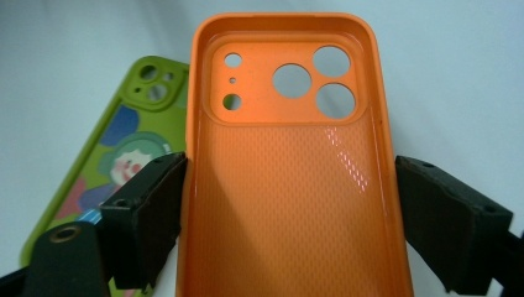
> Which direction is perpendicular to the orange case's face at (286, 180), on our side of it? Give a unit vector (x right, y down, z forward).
[0.01, -0.28, -0.96]
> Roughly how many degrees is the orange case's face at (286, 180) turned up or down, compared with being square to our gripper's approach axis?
Up by 34°
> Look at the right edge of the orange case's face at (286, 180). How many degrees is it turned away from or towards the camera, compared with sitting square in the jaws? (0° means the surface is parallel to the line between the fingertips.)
0°
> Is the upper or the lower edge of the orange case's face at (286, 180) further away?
Upper
